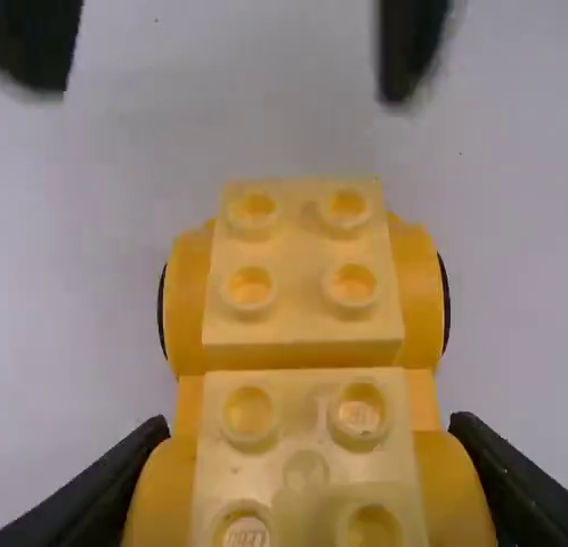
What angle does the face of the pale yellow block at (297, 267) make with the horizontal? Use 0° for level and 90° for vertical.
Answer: 7°.
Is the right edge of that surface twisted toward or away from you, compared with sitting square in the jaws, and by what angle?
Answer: 1° away.
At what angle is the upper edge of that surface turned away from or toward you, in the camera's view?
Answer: 26° away.
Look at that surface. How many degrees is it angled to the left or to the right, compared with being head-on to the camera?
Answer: 1° left.
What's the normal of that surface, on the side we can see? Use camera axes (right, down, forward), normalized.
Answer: (-0.05, -0.43, -0.90)
